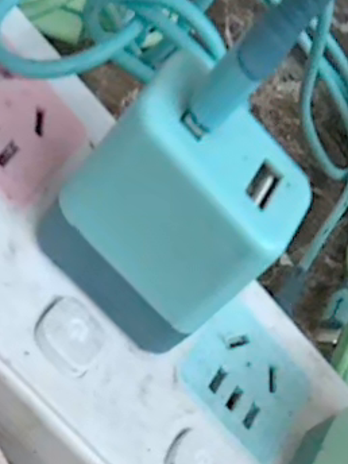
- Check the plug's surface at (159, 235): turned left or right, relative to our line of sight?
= left
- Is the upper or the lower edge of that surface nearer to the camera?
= the upper edge
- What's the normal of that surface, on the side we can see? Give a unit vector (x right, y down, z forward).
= [-0.40, 0.52, -0.75]
